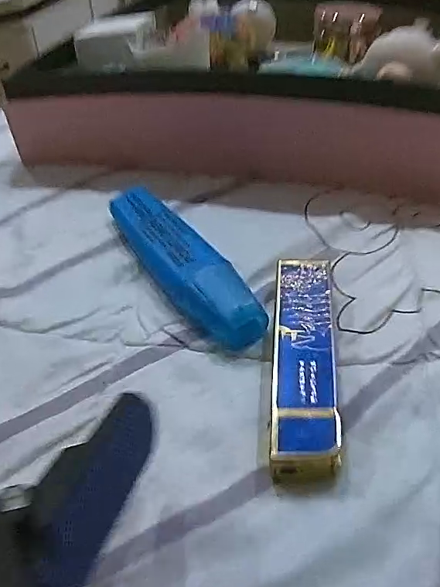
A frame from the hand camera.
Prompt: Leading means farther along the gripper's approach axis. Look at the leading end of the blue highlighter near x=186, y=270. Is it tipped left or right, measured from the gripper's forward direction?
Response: Left.

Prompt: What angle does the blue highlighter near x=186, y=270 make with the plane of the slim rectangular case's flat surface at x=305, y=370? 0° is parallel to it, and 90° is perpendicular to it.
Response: 0°.

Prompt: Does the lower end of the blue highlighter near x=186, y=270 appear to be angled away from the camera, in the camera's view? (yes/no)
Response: No.

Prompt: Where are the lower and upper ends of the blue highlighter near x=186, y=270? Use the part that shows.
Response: x=256, y=346 and x=119, y=193

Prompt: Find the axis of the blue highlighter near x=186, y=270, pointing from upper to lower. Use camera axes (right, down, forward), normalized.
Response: (0.54, 0.57, -0.62)

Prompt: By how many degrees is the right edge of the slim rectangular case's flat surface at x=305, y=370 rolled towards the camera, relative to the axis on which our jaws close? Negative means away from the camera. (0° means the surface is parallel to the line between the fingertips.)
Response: -3

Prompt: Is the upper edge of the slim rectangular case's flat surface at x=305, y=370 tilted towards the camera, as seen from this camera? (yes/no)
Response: No.

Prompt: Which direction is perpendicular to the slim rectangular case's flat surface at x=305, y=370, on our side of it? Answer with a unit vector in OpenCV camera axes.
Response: (-0.11, -0.69, -0.72)

